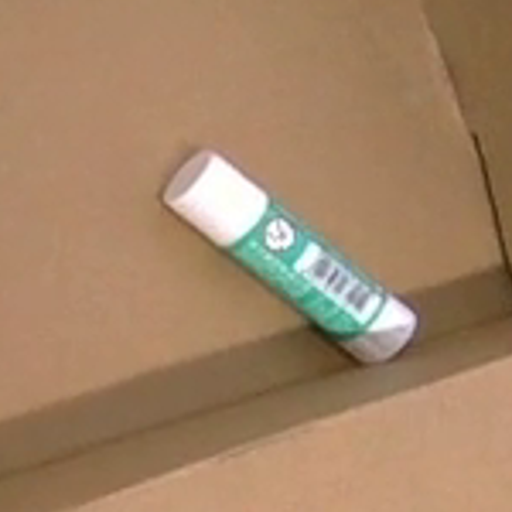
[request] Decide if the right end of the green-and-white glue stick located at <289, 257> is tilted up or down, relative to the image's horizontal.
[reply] down
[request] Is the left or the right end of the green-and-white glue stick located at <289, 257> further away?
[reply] right
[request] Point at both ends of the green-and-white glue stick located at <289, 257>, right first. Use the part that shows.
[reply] <401, 349> and <181, 169>
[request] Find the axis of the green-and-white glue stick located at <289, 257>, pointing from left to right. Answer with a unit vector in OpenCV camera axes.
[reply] [0.69, 0.61, 0.38]
